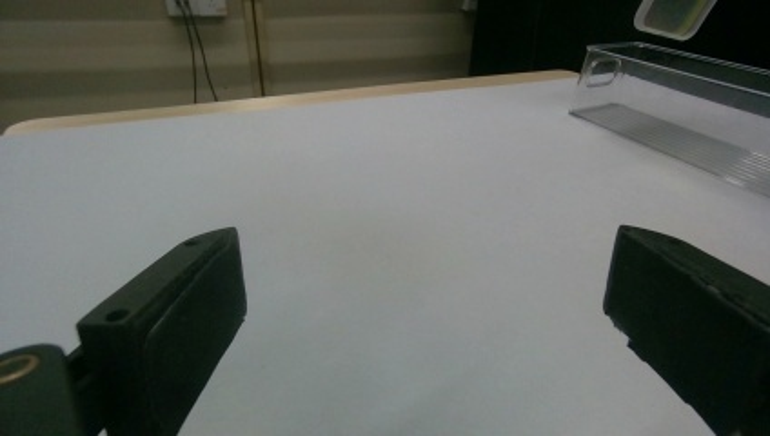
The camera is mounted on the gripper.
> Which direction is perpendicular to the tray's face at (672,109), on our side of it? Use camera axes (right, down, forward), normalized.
(-0.86, 0.33, -0.40)
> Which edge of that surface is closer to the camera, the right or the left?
right
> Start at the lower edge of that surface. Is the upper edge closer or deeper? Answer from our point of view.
closer
